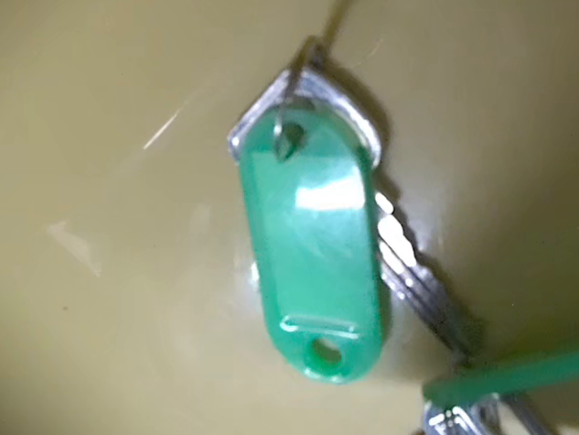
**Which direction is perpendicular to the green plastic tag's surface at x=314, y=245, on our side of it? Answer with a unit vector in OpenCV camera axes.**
[-0.42, 0.43, -0.80]

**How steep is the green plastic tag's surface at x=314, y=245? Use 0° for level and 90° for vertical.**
3°.

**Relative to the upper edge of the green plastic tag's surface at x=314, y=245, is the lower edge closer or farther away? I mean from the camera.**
Farther away.

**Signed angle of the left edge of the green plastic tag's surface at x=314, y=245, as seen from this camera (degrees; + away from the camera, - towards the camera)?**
26

